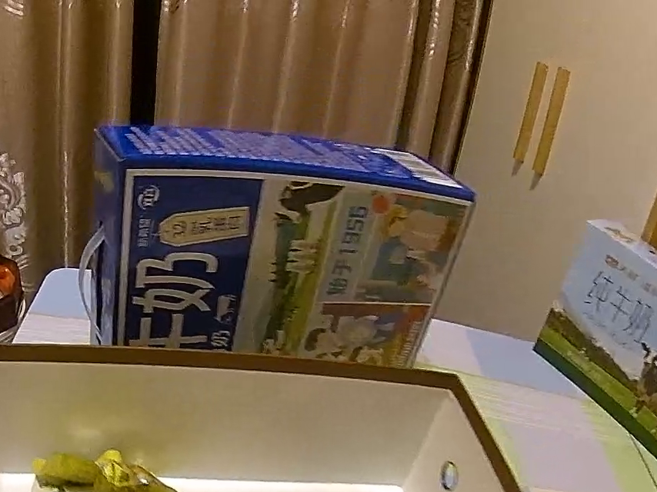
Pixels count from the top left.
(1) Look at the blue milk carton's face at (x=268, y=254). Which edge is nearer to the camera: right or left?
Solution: Left.
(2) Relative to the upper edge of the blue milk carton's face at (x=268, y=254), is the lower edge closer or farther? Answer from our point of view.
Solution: Farther.
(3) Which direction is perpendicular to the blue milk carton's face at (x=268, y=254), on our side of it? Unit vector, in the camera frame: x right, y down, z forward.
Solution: (0.45, 0.44, -0.78)
